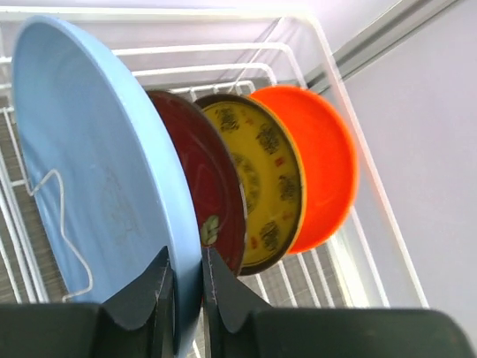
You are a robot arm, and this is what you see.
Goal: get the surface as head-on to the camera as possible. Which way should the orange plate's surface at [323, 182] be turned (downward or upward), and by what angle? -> Turn it 1 degree up.
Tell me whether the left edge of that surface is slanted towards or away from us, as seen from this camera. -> Away.
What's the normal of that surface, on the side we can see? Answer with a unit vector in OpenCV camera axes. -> (-0.61, 0.01, -0.80)
